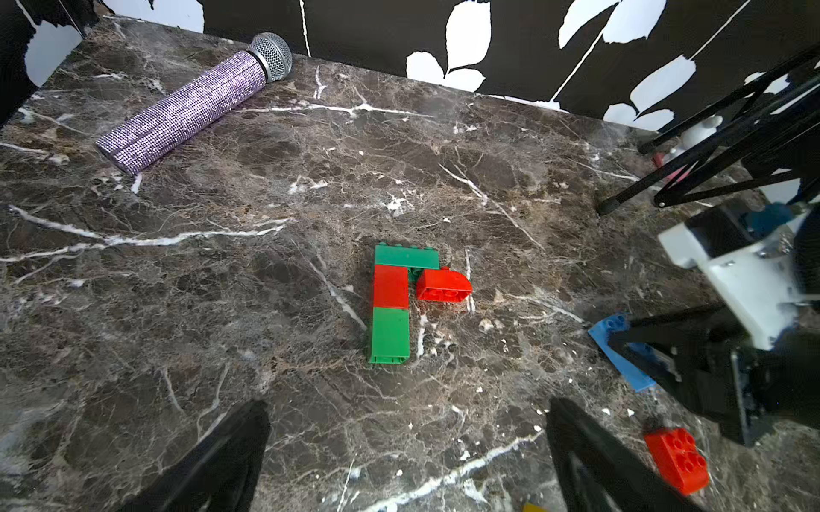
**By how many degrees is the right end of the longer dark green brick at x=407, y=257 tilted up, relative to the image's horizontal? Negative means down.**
-6

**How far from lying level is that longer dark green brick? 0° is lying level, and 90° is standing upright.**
1°

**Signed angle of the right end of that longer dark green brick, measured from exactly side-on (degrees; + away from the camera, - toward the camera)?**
13

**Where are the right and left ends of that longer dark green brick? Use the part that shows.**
x=440, y=261 and x=374, y=253

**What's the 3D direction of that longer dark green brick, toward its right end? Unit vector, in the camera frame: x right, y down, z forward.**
[0.97, 0.10, 0.22]

